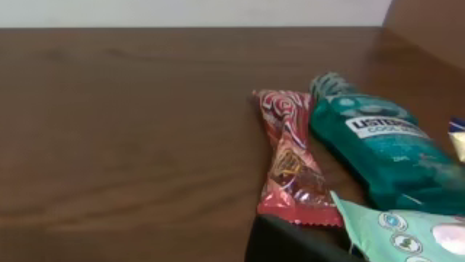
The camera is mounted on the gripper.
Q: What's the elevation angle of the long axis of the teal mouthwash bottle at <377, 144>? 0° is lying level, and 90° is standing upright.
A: 1 deg
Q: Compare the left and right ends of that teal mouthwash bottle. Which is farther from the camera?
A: The left end
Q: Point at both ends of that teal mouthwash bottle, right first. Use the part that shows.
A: <458, 216> and <310, 83>
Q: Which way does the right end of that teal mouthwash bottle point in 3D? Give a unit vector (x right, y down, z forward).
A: (0.37, 0.59, -0.72)
